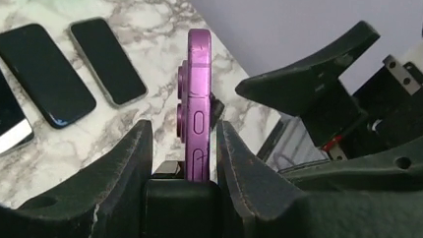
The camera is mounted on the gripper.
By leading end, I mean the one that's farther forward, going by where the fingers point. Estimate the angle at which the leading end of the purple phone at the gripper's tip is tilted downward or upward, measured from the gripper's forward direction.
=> upward by 29 degrees
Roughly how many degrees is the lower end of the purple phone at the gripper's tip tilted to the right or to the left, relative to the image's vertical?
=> to the left by 1 degree
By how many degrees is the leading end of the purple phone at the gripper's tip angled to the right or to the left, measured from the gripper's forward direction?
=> to the right by 1 degree
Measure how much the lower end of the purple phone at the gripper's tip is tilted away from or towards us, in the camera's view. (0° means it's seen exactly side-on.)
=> towards us by 7 degrees
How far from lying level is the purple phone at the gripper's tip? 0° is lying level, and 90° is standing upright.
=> 20 degrees
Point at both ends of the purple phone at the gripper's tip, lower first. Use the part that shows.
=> x=196, y=181 and x=199, y=29
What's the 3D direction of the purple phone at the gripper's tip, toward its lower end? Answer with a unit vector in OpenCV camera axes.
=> x=-0.01, y=1.00, z=-0.09
